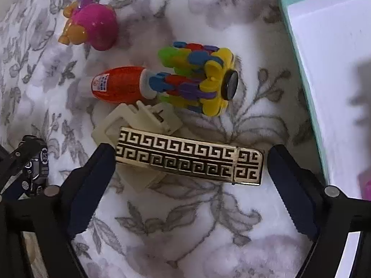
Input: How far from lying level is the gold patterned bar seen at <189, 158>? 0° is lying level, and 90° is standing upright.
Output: 22 deg.
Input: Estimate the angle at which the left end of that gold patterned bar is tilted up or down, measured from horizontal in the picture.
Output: Up by 11 deg.
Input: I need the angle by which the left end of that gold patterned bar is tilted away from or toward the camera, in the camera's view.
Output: Away from the camera by 1 deg.
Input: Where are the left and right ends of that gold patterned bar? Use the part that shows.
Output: <117, 142> and <262, 169>
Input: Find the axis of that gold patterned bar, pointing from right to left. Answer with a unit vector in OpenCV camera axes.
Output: x=-0.98, y=-0.19, z=0.04
